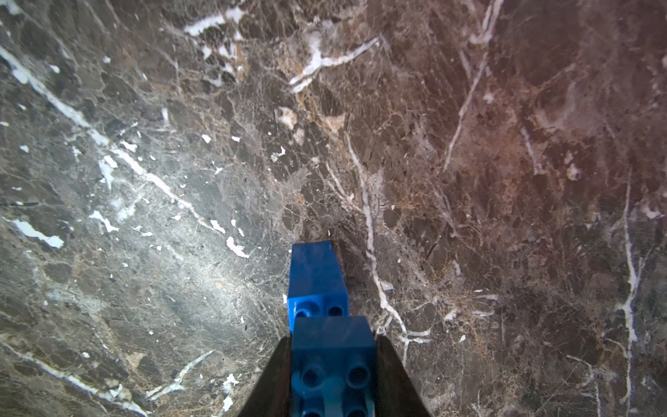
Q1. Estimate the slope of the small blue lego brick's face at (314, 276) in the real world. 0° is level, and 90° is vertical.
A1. 89°

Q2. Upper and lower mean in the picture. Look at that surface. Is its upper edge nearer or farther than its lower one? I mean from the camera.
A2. Farther

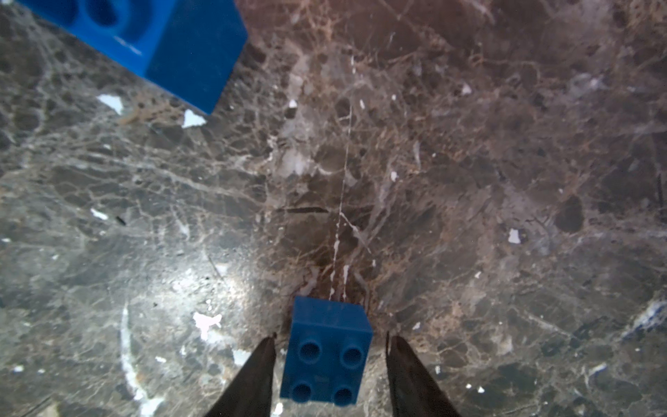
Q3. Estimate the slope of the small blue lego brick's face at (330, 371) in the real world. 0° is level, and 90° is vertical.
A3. 6°

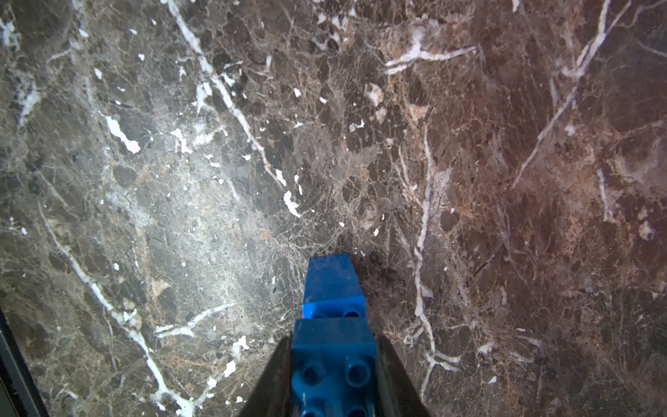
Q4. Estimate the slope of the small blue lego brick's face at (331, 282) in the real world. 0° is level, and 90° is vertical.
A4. 89°

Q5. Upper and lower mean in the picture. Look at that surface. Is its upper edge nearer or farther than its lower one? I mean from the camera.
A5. Farther

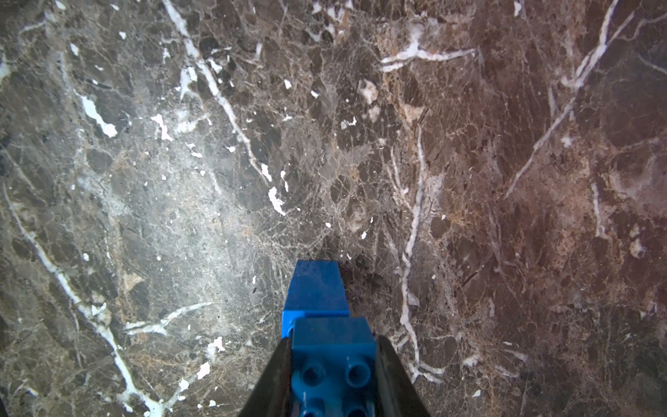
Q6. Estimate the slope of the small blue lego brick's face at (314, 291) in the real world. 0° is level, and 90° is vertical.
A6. 90°

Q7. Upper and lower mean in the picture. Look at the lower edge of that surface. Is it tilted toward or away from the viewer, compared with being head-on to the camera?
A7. Toward the viewer

